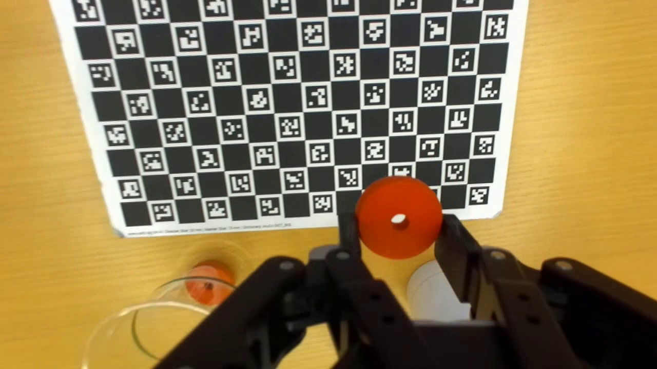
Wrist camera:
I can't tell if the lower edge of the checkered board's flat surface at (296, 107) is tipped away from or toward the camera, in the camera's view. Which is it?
Away from the camera.
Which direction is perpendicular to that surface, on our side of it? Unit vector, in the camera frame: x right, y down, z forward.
(0.04, 0.34, -0.94)
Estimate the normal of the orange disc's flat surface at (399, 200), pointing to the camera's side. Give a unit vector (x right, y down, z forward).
(0.00, 0.22, -0.98)
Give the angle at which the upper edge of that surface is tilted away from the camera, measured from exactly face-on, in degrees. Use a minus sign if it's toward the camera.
-15
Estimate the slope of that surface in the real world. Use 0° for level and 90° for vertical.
9°.
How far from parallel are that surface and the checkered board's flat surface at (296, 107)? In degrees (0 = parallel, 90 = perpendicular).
8°.
